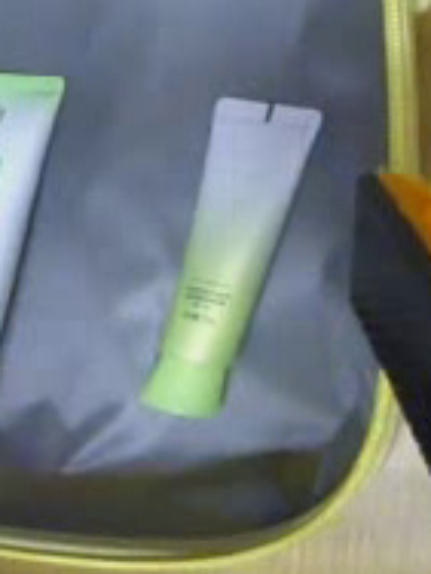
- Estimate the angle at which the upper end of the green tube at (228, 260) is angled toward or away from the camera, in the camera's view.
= Toward the camera by 8 degrees
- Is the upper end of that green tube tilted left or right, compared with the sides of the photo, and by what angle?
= Right by 16 degrees
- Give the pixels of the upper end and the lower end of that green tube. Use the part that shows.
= (269, 101) and (180, 416)
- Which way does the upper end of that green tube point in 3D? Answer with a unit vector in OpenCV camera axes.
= [0.22, -0.96, -0.17]
